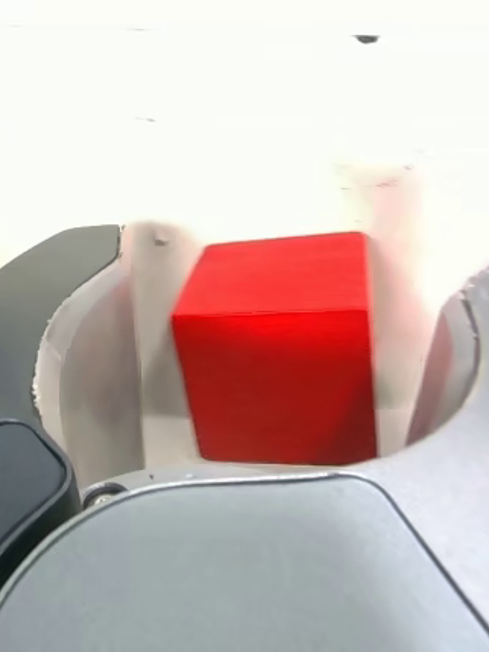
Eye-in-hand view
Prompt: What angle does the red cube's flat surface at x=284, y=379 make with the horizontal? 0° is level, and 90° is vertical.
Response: 4°

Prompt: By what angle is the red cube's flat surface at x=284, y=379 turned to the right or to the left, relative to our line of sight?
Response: to the left by 5°

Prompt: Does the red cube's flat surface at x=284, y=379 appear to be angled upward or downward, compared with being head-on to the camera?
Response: downward

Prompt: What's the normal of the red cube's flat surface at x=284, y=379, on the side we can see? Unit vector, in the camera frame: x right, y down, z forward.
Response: (-0.12, 0.46, -0.88)

